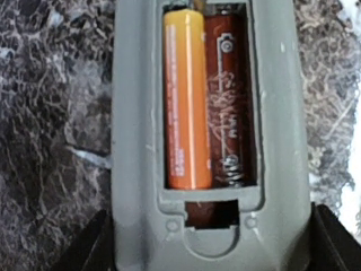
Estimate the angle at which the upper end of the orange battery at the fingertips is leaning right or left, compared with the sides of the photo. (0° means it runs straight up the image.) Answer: 3 degrees left
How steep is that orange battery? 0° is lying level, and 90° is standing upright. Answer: 2 degrees
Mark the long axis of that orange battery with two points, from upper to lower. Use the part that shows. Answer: x=182, y=9 and x=190, y=189
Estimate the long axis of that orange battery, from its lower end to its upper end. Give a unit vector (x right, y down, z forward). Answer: [-0.05, -1.00, 0.02]
